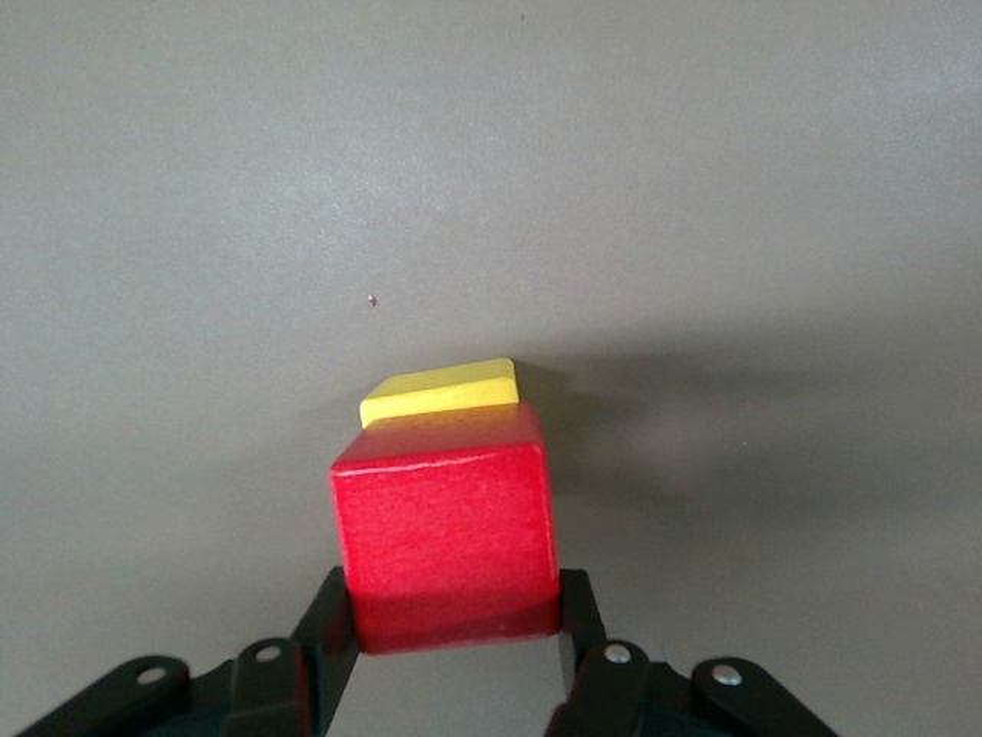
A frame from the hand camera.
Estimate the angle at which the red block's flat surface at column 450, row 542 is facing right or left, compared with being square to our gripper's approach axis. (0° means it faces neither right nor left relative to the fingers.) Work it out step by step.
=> Normal (right, down, forward): [-0.01, 0.10, -0.99]
Fingers: [0.01, -0.08, 1.00]
Result: 0 deg
